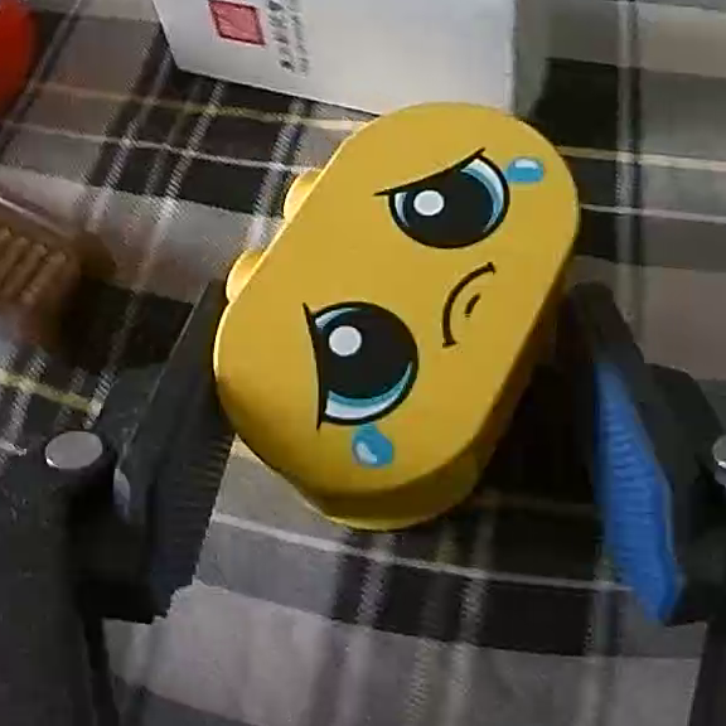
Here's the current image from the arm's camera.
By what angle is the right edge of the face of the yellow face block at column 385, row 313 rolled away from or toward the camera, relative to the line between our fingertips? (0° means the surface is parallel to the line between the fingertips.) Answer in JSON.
{"direction": "toward", "degrees": 2}
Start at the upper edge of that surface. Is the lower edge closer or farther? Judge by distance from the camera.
Closer.
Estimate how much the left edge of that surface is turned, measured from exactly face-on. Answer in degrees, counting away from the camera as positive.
3
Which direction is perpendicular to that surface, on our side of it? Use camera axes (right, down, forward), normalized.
[-0.07, -0.31, -0.95]
